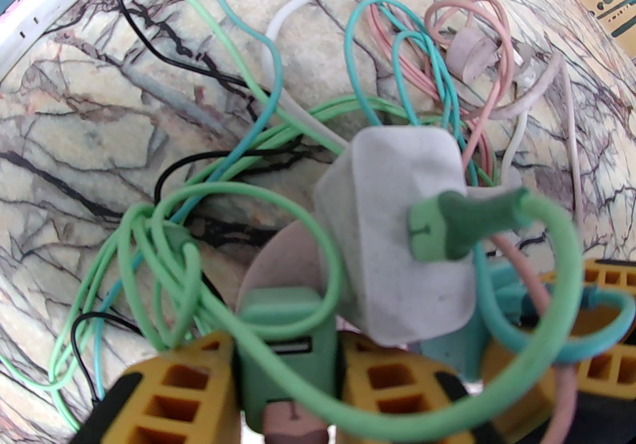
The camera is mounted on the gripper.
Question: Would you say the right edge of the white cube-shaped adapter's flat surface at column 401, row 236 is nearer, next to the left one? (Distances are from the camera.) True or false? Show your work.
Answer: Normal (right, down, forward): [0.14, -0.08, -0.99]
Result: false

